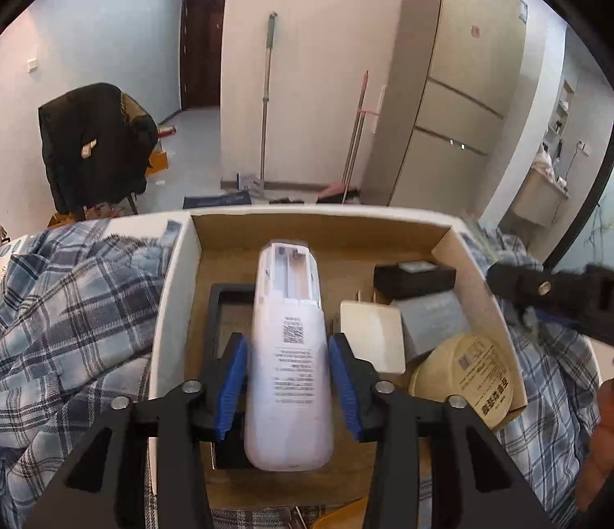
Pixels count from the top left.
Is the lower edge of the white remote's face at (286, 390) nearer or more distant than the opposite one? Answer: nearer
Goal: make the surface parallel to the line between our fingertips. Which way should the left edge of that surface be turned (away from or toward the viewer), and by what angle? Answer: turn it 7° away from the viewer
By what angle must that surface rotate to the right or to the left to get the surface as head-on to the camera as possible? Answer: turn it 7° left
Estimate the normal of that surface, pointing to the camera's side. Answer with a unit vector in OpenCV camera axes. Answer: x=0.18, y=-0.68, z=-0.71
